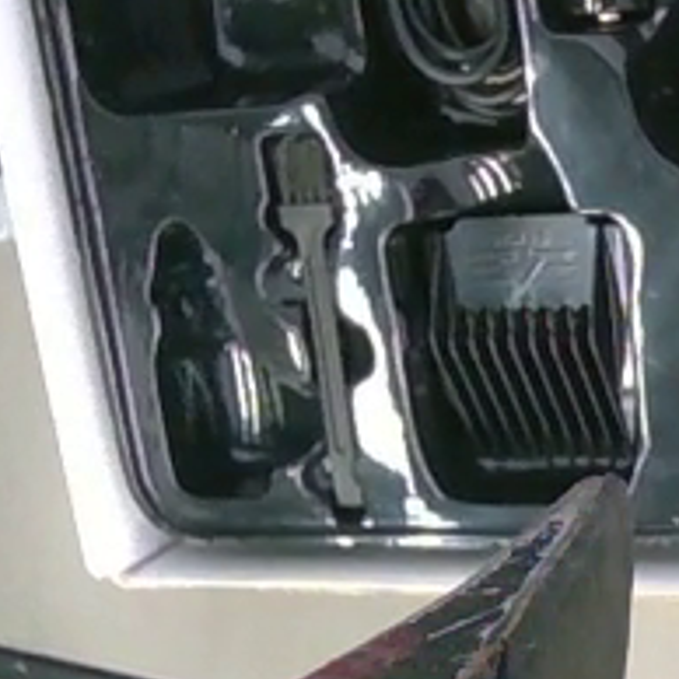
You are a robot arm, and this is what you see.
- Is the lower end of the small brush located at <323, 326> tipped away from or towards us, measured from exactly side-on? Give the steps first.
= Ends: lower <351, 516>; upper <296, 134>
Axis, upper to lower (right, down, forward): [0.13, 0.97, 0.19]
Result: Away from us
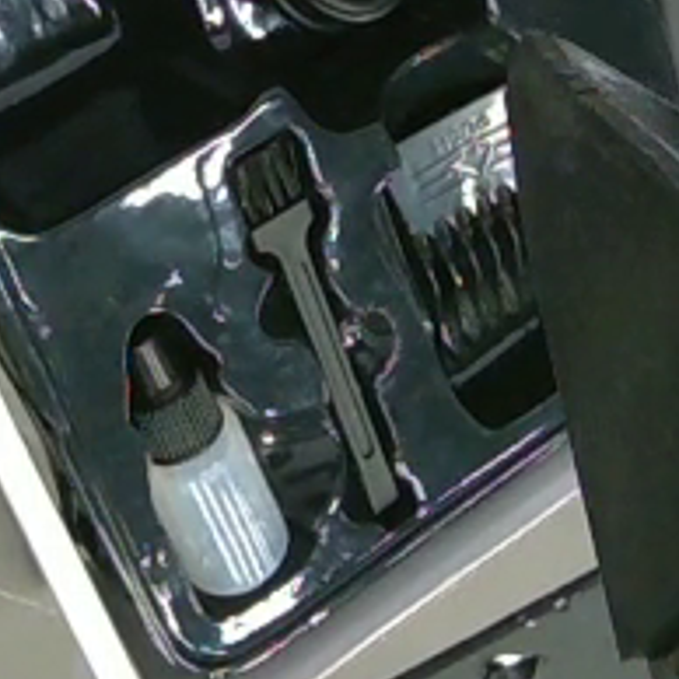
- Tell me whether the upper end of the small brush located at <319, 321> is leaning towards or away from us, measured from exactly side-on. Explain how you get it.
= Ends: upper <254, 146>; lower <389, 510>
Axis, lower to upper (right, down, forward): [-0.28, -0.78, -0.56]
Result: Towards us
